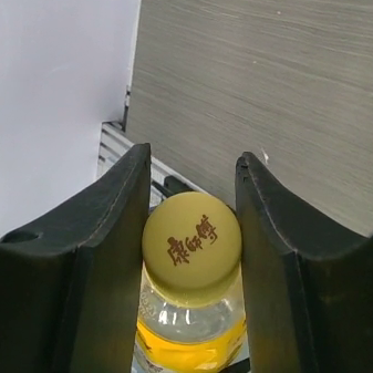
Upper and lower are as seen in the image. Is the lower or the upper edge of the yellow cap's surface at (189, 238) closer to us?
lower

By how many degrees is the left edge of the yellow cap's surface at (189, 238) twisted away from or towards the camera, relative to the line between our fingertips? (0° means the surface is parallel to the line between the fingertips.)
towards by 3 deg

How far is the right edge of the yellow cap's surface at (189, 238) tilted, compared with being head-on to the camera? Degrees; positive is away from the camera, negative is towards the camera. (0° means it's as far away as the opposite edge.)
2

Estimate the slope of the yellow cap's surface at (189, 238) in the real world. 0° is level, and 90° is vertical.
58 deg

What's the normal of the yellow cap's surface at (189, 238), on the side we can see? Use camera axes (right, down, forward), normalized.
[0.02, -0.29, -0.96]

